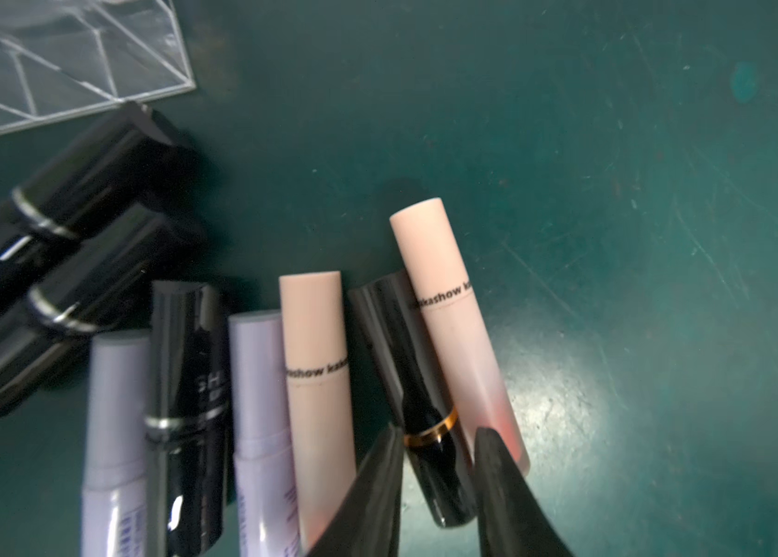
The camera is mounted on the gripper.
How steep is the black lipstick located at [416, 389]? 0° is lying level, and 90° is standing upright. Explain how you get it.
Ends: upper [377, 279]; lower [463, 524]
Axis, lower to upper (right, down, forward): (-0.35, -0.93, 0.09)
Up: (-0.06, 0.06, -1.00)
Result: 7 degrees.

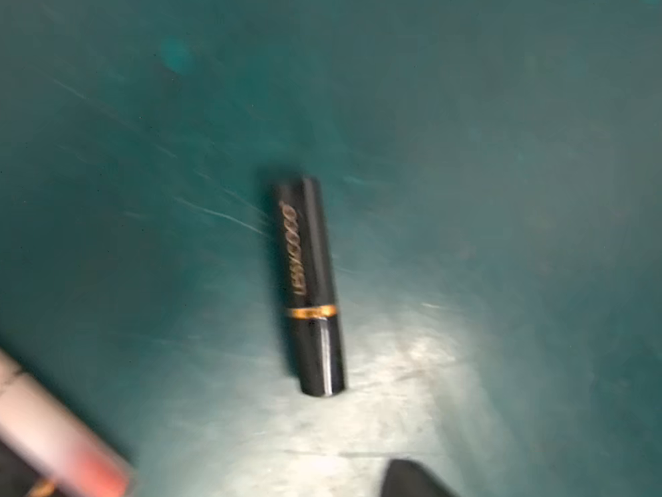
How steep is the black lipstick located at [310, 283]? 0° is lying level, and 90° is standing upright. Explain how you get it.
Ends: upper [296, 177]; lower [324, 396]
Axis, lower to upper (right, down, forward): (-0.13, -0.99, -0.07)
Up: (0.31, 0.01, -0.95)
Result: 1 degree.

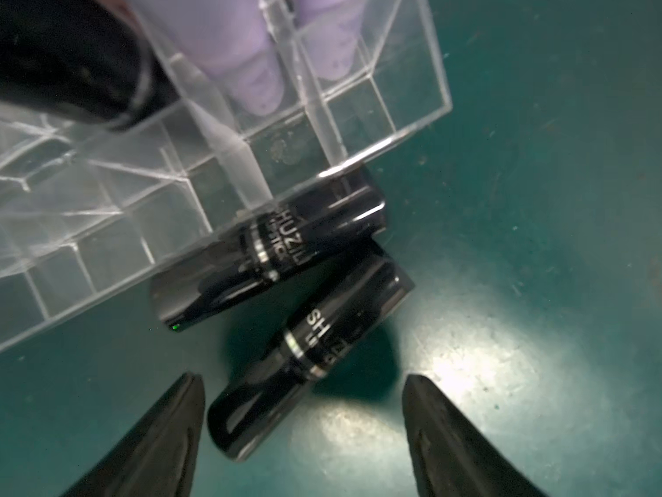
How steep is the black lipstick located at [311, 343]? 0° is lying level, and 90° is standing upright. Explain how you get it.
Ends: upper [391, 259]; lower [215, 443]
Axis, lower to upper (right, down, forward): (0.71, -0.71, -0.03)
Up: (0.02, 0.15, -0.99)
Result: 3 degrees.

